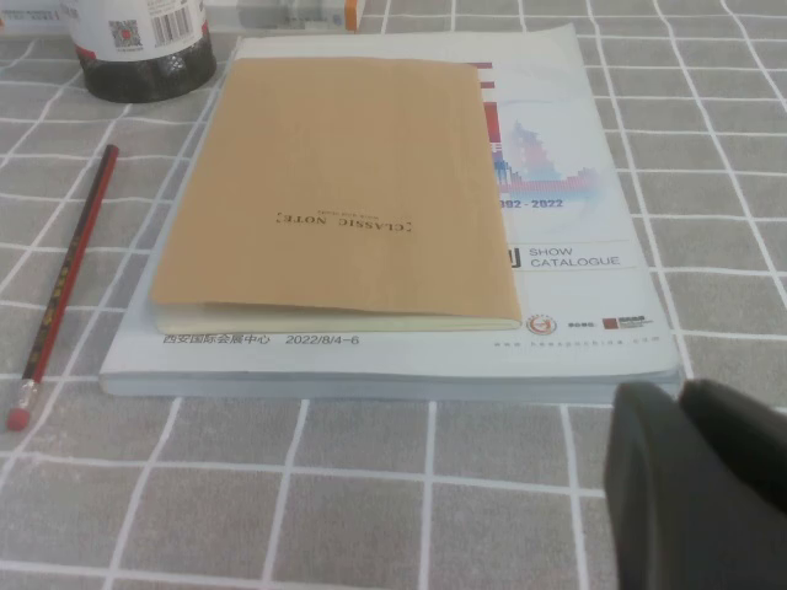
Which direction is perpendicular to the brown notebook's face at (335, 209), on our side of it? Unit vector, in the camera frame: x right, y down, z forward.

x=0.06, y=-0.73, z=-0.68

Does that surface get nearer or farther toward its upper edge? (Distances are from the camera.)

farther

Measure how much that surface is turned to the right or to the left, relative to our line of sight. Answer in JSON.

{"direction": "right", "degrees": 1}

